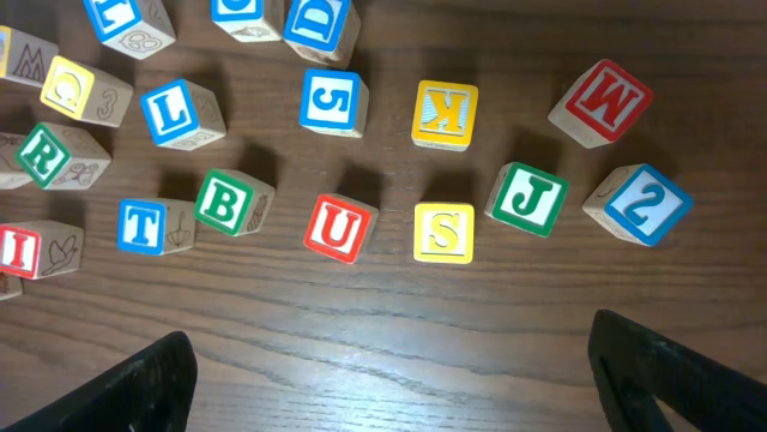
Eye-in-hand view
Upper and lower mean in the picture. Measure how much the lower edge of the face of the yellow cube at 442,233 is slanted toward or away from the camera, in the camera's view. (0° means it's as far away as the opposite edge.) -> 6° away.
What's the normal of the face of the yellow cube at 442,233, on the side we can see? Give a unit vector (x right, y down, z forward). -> [-0.14, 0.06, -0.99]
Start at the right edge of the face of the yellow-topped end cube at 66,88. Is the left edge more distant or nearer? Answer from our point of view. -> More distant.
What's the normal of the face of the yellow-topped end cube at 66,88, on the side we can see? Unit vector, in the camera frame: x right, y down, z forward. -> [-0.14, 0.08, -0.99]
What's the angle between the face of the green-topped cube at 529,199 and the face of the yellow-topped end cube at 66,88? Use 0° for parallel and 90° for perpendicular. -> 2°.
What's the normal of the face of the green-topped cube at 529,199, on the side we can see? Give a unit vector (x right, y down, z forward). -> [-0.15, 0.04, -0.99]
